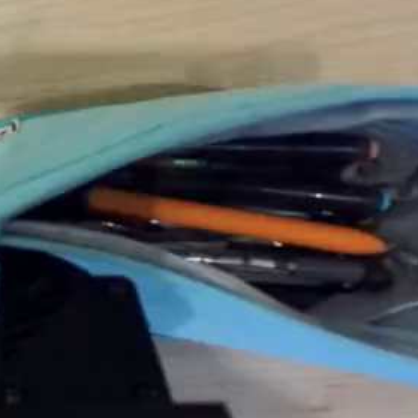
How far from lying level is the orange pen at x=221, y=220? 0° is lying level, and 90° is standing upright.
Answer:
1°
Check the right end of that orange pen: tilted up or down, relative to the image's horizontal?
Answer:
Down
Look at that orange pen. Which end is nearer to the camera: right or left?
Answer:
Left
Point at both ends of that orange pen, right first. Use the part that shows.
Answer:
x=386, y=247 and x=87, y=197
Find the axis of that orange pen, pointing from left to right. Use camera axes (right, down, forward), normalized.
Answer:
[0.94, 0.17, 0.30]
